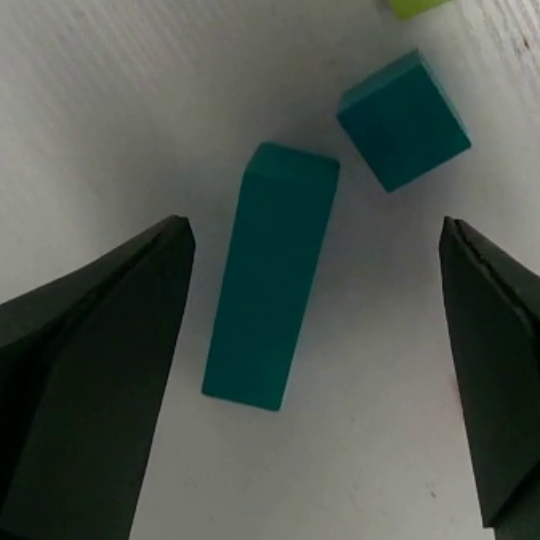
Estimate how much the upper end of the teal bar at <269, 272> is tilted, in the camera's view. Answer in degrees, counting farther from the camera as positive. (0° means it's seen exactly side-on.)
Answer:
-32
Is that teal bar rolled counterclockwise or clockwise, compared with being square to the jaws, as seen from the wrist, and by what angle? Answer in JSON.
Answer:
{"direction": "CW", "degrees": 15}
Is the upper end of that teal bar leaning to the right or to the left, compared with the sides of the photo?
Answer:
Right
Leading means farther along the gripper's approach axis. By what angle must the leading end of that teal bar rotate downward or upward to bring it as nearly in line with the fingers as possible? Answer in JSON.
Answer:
{"turn": "down", "degrees": 60}
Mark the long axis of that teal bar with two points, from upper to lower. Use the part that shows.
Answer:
<296, 148> and <240, 404>
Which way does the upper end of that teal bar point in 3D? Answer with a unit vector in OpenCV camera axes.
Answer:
[0.18, -0.84, -0.51]
